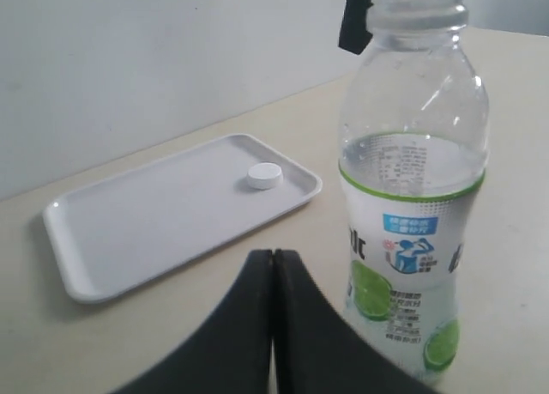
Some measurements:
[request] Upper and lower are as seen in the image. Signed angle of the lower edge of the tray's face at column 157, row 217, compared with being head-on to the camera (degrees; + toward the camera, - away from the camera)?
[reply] 56
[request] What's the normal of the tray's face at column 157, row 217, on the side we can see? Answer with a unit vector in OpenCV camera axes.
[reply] [-0.10, -0.82, -0.56]
